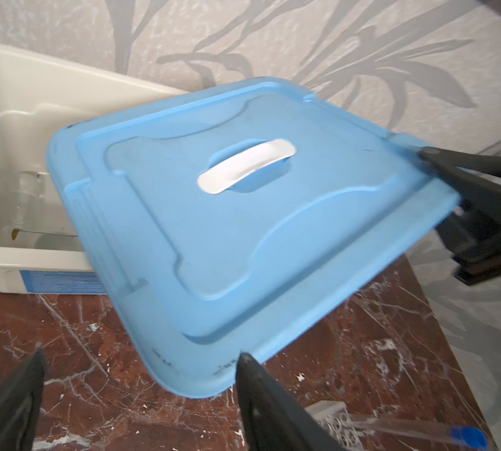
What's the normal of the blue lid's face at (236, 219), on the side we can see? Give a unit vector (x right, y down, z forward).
(0.37, -0.60, -0.71)
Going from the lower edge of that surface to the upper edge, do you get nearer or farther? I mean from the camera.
Farther
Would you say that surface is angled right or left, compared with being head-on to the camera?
Right
